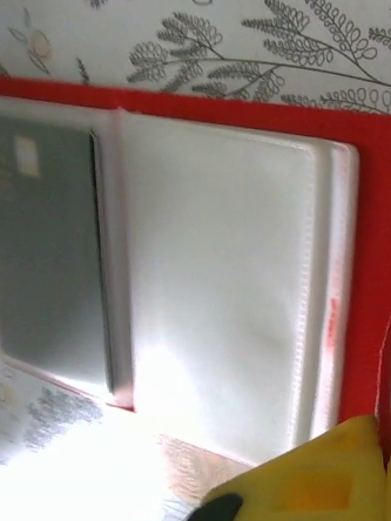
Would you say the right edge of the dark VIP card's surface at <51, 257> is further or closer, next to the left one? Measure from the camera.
closer
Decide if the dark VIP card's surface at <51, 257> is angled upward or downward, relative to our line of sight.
down
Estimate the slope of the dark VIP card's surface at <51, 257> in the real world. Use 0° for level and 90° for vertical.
2 deg
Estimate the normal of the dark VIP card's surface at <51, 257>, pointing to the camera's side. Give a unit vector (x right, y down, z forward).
[-0.69, 0.21, -0.69]
